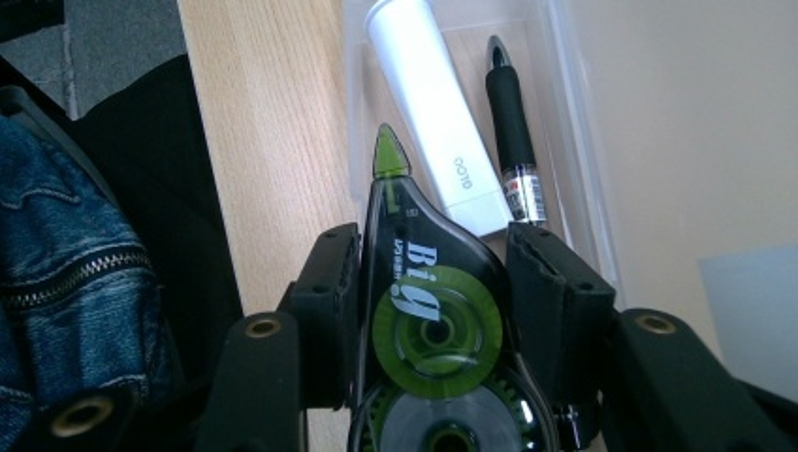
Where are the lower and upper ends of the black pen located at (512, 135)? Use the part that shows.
(529, 227) and (493, 36)

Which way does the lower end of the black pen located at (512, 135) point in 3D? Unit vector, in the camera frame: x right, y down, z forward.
x=0.10, y=0.96, z=-0.26

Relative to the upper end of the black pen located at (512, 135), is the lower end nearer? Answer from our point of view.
Yep.

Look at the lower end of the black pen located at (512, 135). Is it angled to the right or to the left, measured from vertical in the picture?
Right.

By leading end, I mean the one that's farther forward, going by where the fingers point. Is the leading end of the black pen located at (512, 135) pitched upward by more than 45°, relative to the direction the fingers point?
Yep.

